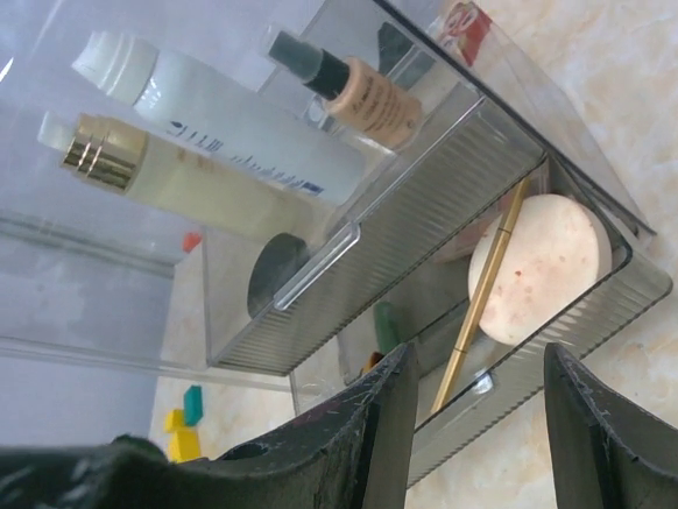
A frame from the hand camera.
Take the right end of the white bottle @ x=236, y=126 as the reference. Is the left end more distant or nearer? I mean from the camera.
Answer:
nearer
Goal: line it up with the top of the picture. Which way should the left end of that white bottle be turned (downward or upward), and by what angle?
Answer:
turn it down by 27°
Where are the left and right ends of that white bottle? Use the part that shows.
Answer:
x=80, y=47 and x=356, y=186
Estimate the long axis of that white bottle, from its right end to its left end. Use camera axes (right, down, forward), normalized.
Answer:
(-0.82, -0.32, -0.47)
